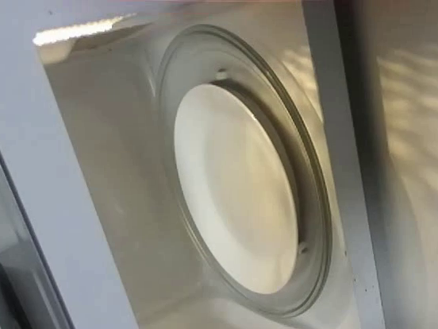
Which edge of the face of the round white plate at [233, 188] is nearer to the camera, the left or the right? right
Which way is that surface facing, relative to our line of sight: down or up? down
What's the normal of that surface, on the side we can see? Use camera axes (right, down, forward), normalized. [-0.84, 0.26, -0.48]
